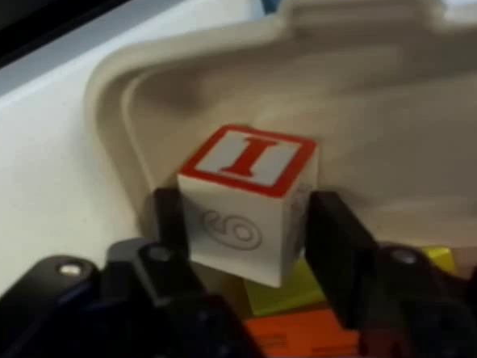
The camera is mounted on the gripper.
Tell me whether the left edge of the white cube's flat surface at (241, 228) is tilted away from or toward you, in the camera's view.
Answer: Away.
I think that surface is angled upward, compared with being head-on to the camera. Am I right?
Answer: No.
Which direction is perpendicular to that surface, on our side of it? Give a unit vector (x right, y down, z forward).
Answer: (-0.32, 0.55, -0.77)
